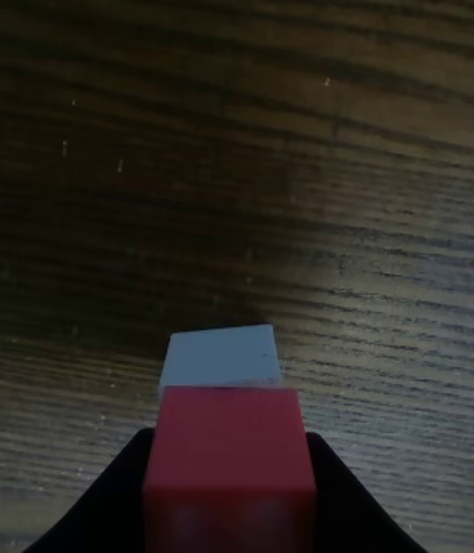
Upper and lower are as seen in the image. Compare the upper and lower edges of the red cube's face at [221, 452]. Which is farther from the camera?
upper
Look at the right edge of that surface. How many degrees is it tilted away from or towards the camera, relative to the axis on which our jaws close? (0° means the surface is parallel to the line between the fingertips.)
0 degrees
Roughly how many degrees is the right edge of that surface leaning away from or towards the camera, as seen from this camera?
2 degrees towards
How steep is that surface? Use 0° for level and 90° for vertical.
81 degrees
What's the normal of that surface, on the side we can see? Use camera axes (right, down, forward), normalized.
(-0.01, -0.90, -0.45)
